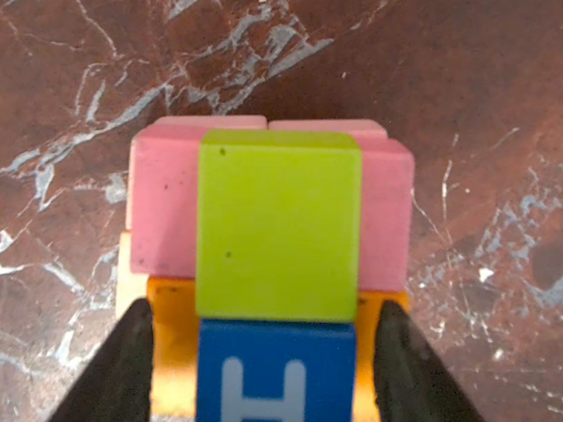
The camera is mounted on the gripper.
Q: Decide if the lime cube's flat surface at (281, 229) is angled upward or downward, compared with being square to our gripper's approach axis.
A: Up
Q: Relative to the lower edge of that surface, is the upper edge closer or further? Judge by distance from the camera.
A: Closer
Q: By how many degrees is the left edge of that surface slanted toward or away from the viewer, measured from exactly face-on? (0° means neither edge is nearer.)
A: Toward by 2°
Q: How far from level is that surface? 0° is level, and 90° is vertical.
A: 0°
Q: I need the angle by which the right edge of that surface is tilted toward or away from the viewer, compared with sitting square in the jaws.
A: Toward by 1°
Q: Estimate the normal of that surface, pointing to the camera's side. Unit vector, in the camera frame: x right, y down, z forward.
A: x=0.03, y=0.35, z=-0.94
